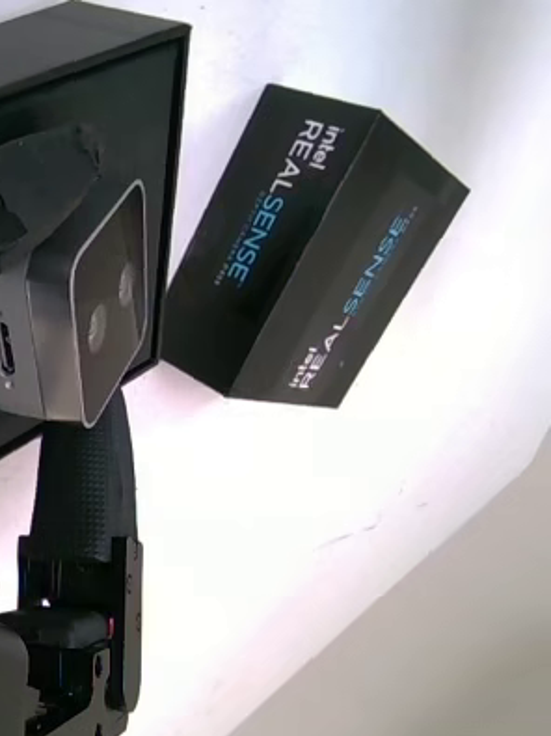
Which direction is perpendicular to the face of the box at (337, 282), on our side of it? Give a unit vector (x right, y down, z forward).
(0.77, 0.45, -0.46)
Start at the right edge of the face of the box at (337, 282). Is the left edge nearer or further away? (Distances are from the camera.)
nearer
